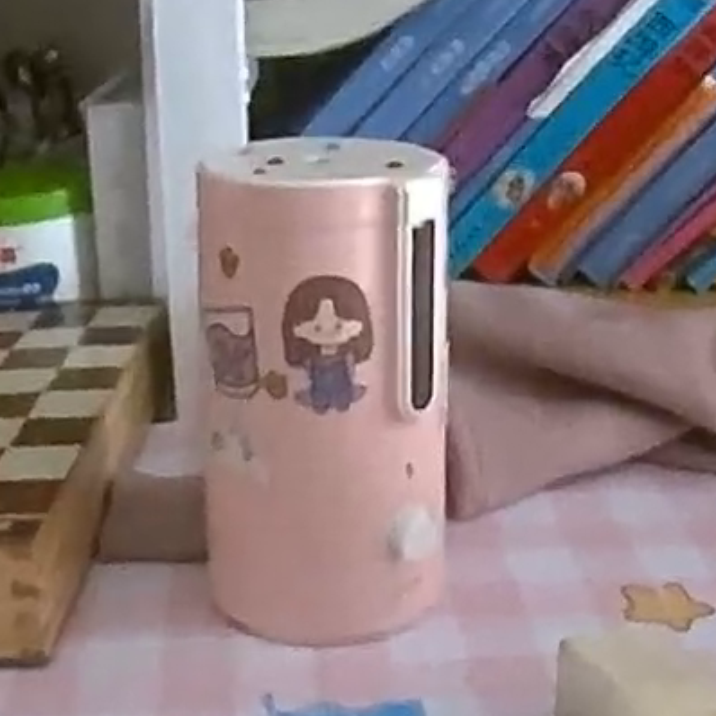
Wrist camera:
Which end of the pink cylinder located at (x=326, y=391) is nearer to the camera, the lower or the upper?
Upper
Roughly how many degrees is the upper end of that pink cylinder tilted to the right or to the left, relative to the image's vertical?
0°
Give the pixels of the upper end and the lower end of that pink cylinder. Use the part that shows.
(x=325, y=140) and (x=329, y=644)
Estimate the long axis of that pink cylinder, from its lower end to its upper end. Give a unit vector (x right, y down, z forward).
[0.00, -0.94, -0.33]
